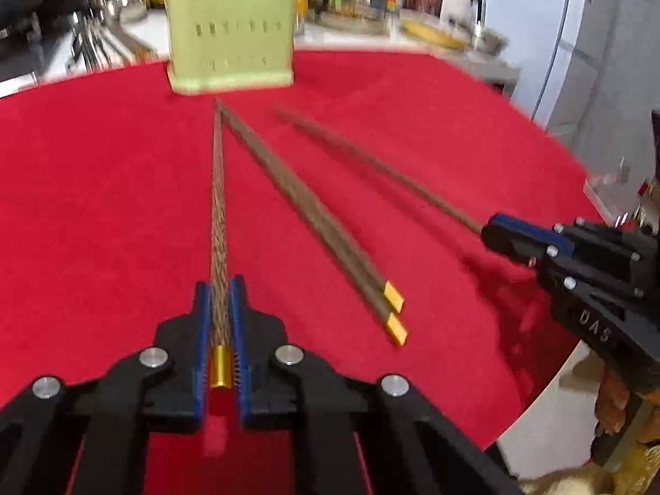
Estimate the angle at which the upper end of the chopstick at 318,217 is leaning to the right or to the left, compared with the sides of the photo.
40° to the left

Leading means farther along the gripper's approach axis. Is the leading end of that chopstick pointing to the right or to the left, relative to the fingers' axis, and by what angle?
25° to the left

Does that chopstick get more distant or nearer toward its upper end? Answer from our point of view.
more distant

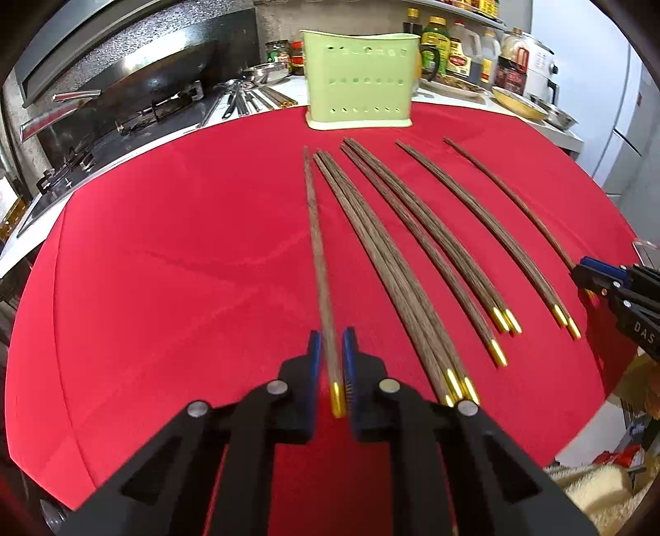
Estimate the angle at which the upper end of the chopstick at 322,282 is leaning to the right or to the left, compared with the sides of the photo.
8° to the left

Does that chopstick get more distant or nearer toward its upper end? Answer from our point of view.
more distant

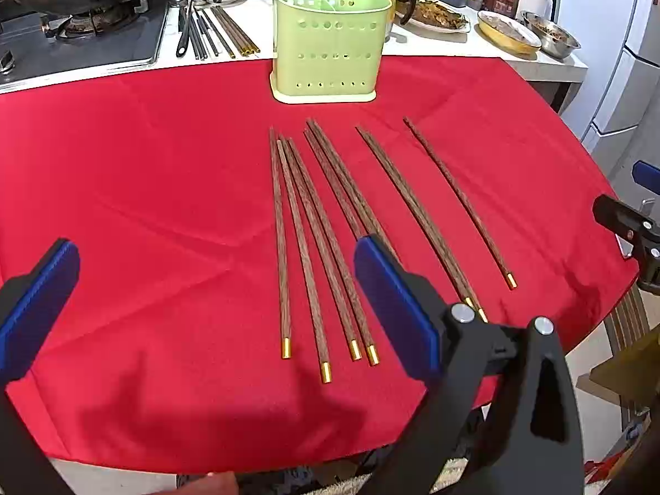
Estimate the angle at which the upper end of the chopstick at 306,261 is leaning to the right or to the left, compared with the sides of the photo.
11° to the left

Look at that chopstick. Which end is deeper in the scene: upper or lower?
the upper end

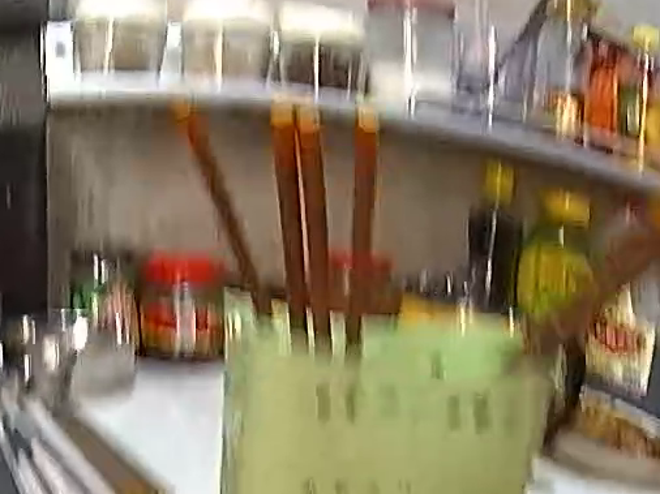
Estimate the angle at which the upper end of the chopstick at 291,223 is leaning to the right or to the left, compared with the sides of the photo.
5° to the left

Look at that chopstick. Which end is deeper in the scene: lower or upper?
the lower end

